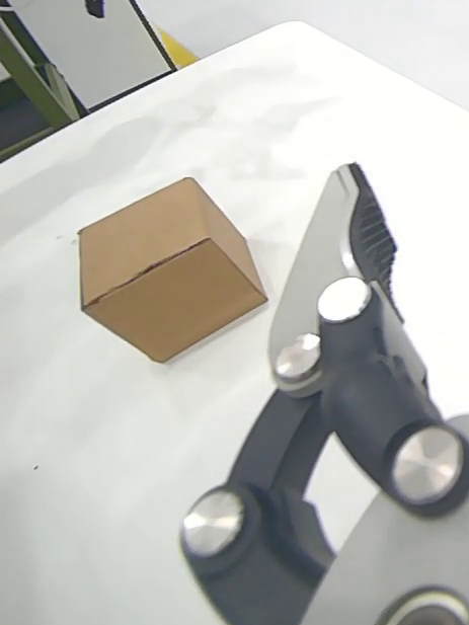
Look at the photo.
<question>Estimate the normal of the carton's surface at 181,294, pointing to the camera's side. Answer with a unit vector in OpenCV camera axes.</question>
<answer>[0.26, 0.63, -0.73]</answer>
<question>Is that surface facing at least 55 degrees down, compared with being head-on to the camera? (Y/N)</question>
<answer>N</answer>
